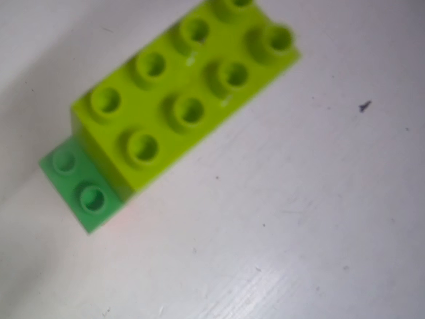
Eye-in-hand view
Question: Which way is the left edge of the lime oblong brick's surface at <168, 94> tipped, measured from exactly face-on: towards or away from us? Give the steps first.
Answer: Normal (right, down, forward): [0.43, -0.27, -0.86]
Result: Towards.

